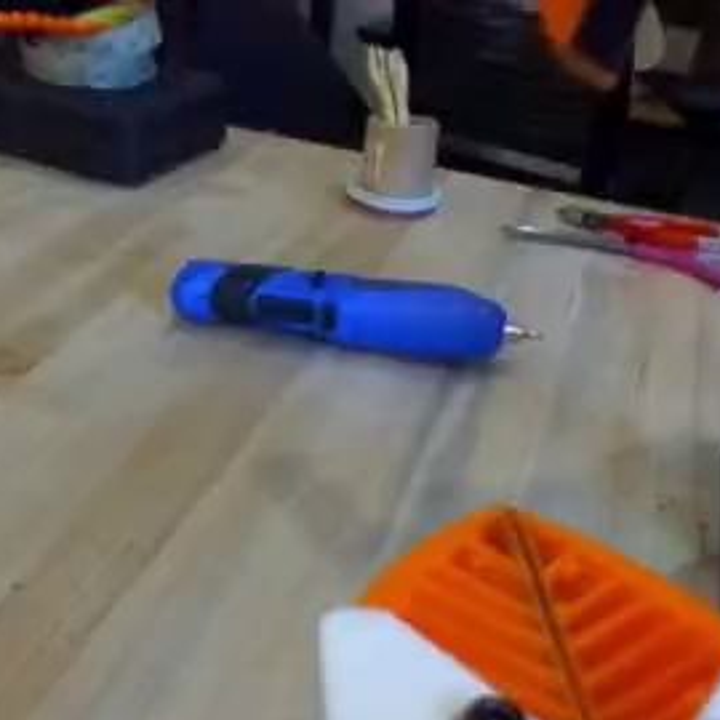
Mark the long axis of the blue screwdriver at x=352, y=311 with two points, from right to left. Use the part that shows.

x=536, y=339 and x=172, y=284

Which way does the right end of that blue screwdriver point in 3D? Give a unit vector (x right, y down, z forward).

x=0.98, y=0.16, z=-0.11

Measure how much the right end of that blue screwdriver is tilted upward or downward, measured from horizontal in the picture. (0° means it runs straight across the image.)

down by 9°

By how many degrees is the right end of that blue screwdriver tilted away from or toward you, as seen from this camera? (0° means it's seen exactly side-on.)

toward by 8°

